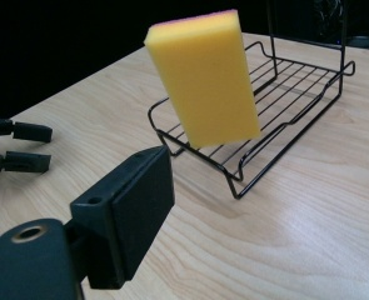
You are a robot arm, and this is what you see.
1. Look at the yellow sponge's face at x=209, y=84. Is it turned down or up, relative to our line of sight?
Down.
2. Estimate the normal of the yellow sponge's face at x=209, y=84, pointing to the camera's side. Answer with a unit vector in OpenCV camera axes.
x=-0.14, y=0.67, z=-0.72
